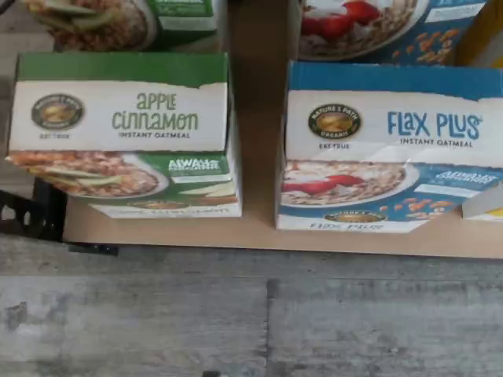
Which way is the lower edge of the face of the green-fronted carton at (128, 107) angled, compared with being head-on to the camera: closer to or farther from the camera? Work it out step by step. Normal (right, down, forward): (-0.02, -0.23, -0.97)
Result: Closer.
